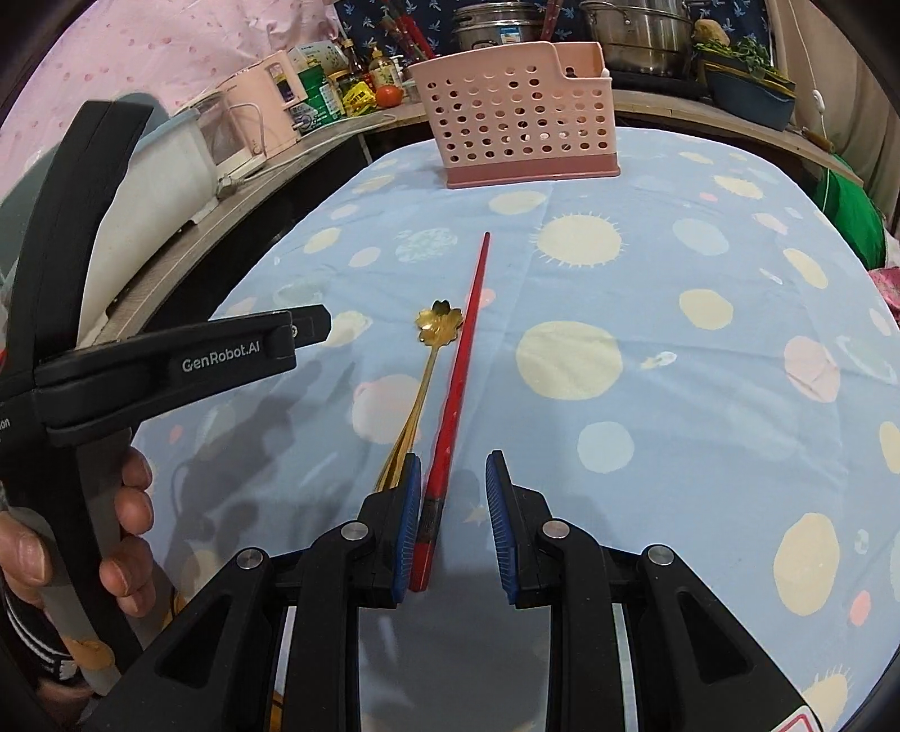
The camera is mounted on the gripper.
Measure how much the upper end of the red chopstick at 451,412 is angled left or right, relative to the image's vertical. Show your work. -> Ends: upper 487,232; lower 414,591
Result: right by 12 deg
